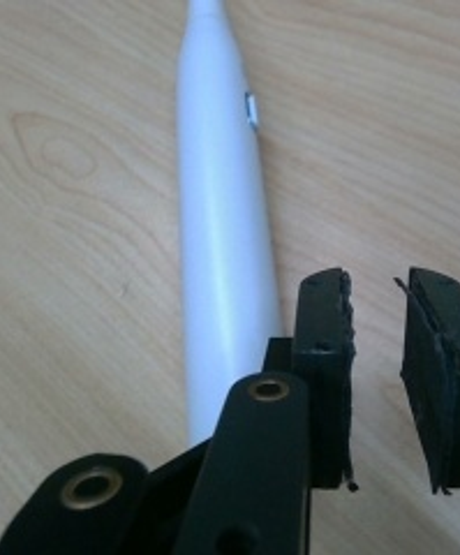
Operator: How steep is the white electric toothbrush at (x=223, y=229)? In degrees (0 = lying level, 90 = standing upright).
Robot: 2°.
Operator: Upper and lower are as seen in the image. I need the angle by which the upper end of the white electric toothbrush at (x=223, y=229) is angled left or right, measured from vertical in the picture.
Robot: Left by 3°.
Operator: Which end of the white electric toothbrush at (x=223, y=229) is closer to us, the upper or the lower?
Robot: The lower end.
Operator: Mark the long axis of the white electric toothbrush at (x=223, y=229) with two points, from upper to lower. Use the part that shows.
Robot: (x=211, y=0) and (x=234, y=438)
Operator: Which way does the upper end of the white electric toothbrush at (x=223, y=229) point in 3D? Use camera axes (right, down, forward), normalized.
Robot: (-0.05, -0.91, 0.42)
